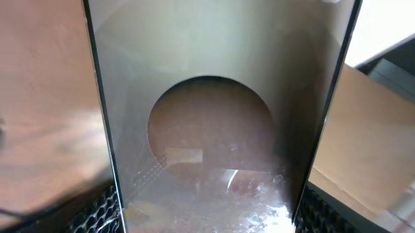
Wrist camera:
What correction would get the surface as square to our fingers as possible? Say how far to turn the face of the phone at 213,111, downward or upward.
Turn it 4 deg down
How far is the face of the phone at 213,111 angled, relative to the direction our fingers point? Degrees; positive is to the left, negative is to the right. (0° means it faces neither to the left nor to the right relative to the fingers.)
1
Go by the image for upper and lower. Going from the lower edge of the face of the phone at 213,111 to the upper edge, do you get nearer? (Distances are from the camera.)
Yes
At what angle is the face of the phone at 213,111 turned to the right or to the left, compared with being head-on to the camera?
0 deg
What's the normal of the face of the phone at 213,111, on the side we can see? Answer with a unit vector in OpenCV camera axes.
(-0.03, 0.38, -0.92)
